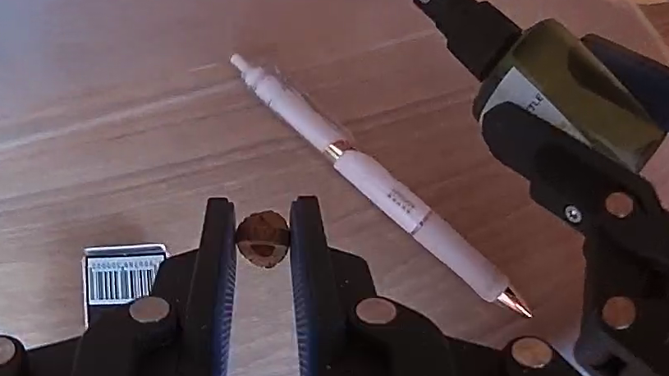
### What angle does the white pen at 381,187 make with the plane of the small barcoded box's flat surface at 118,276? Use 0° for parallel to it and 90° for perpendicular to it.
2°.

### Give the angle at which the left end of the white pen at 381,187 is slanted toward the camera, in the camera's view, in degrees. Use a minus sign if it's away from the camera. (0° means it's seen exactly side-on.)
-3

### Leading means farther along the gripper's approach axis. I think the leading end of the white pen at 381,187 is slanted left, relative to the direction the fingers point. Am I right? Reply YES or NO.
YES

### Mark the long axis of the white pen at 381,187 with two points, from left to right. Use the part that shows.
232,56 and 529,316

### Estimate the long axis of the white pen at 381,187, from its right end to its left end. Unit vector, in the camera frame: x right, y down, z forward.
(-0.74, -0.67, 0.11)

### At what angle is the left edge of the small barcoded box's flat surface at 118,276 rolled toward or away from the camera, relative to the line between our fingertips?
3° toward.

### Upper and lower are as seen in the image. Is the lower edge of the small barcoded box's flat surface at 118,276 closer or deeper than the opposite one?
Closer.

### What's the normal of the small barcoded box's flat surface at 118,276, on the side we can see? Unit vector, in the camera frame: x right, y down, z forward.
(0.19, -0.41, -0.89)

